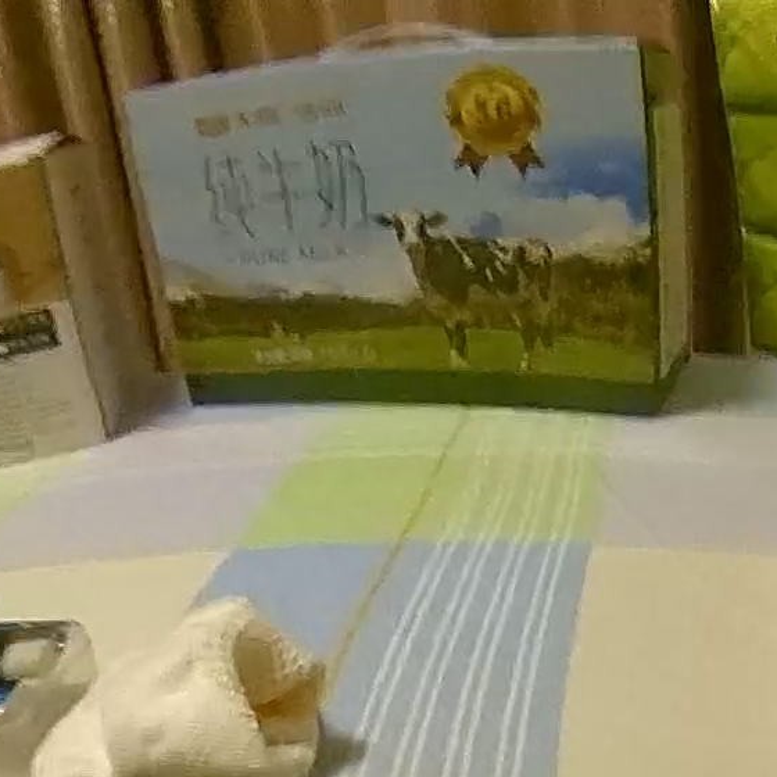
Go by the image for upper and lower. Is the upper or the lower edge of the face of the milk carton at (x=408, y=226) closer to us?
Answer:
The upper edge
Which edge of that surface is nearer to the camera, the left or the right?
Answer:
The right edge
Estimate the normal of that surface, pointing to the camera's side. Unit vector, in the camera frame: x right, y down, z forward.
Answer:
[-0.36, 0.30, -0.89]
